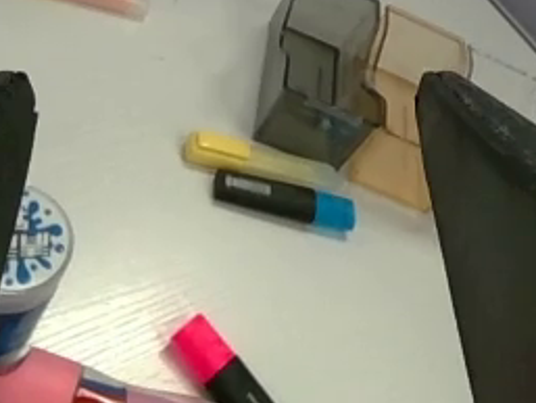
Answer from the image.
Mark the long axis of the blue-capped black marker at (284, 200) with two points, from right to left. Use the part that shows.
(355, 217) and (213, 183)
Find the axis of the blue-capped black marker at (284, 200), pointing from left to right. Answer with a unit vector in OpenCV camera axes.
(0.93, 0.21, 0.30)
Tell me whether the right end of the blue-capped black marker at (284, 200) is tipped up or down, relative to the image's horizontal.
down
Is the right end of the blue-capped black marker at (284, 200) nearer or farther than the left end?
farther
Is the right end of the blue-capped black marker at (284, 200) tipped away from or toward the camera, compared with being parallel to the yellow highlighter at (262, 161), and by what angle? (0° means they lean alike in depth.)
14° toward
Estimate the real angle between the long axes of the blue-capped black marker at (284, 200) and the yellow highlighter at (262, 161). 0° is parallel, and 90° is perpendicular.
14°
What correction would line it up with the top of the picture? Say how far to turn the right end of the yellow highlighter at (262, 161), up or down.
turn it 14° up
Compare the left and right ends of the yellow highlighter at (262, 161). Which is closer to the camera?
left
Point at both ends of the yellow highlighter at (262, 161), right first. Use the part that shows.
(339, 180) and (185, 143)
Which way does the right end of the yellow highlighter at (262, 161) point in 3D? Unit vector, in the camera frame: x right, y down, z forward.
(0.84, 0.18, 0.52)
